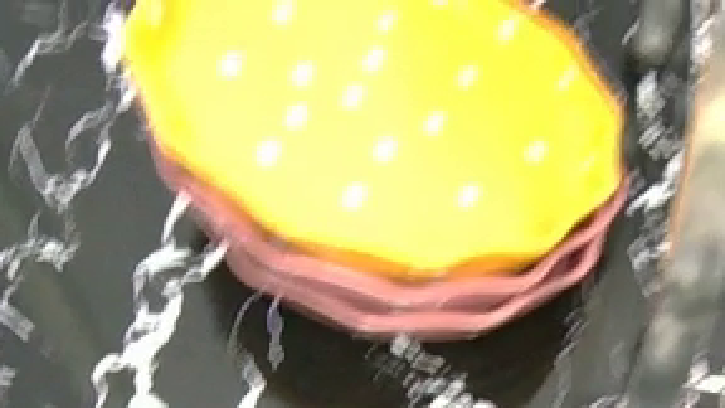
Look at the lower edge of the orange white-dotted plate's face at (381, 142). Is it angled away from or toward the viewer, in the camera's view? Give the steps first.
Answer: Normal (right, down, forward): (0.10, -0.74, -0.67)
Result: Toward.
